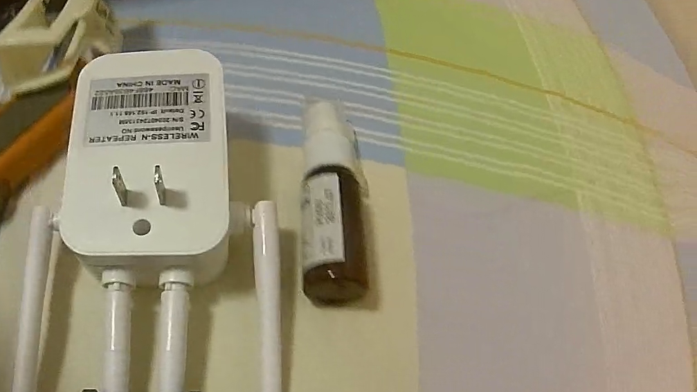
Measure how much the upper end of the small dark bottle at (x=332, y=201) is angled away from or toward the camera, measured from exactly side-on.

38 degrees away

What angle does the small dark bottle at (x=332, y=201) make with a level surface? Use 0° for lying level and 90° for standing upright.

6 degrees

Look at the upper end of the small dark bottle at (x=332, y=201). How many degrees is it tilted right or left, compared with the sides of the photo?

3 degrees left

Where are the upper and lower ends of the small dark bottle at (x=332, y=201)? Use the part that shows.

(x=324, y=98) and (x=334, y=304)

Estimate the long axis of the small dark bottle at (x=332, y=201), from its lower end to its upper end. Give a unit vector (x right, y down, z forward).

x=-0.05, y=-0.80, z=0.60

